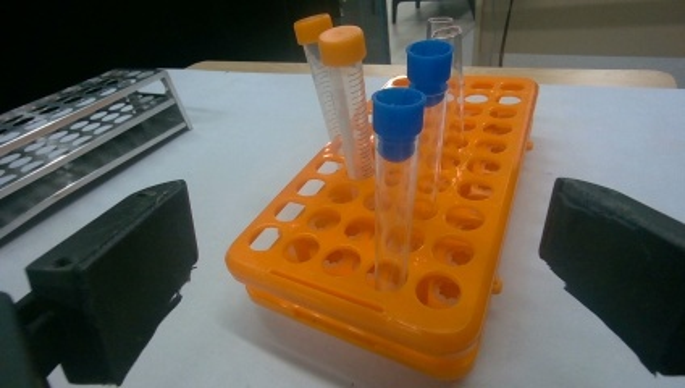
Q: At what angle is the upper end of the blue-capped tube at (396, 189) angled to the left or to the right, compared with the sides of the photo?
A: Right by 2 degrees.
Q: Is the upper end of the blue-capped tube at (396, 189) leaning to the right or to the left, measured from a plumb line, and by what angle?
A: Right by 5 degrees.
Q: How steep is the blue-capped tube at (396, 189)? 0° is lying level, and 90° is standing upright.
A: 85 degrees.
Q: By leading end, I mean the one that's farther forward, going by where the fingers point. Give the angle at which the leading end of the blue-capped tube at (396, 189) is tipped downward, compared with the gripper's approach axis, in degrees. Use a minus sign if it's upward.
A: 69
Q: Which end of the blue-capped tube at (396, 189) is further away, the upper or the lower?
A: Lower.
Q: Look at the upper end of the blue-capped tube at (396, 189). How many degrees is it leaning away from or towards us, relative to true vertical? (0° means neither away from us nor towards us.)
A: Towards by 1 degree.
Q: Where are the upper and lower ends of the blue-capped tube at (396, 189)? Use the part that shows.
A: (399, 88) and (392, 290)
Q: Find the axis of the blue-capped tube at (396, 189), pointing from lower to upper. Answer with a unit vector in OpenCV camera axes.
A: x=-0.07, y=-0.77, z=-0.63
